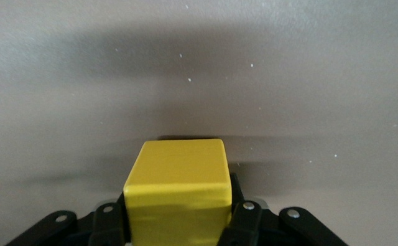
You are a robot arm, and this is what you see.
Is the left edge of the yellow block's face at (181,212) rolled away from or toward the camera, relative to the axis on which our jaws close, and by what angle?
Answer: 1° away from the camera.
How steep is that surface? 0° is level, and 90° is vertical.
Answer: 4°.
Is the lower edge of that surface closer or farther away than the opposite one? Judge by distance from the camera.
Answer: Farther away.
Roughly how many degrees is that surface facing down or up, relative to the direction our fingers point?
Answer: 9° down.
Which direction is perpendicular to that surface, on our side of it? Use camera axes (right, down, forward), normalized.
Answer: [-0.02, 0.37, -0.93]
